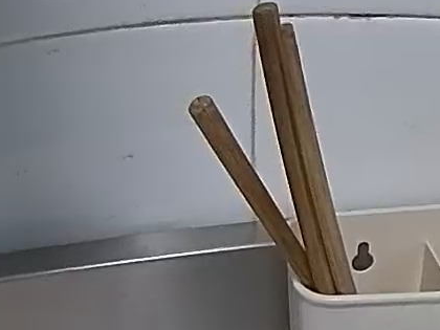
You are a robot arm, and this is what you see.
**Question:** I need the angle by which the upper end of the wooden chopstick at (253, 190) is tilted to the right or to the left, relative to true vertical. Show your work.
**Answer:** Ends: upper (195, 98); lower (314, 282)
Axis, lower to upper (right, down, forward): [-0.47, -0.68, -0.56]
Up: [-0.06, -0.92, -0.38]
Result: to the left by 25°

